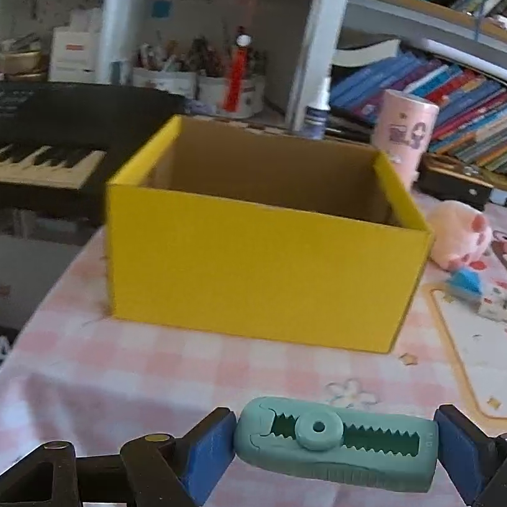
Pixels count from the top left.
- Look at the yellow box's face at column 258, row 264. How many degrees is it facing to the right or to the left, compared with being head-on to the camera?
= to the left by 4°
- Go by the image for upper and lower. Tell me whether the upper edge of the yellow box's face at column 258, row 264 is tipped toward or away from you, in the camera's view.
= toward me
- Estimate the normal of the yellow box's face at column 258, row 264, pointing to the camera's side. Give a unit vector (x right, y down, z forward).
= x=-0.06, y=0.50, z=-0.87
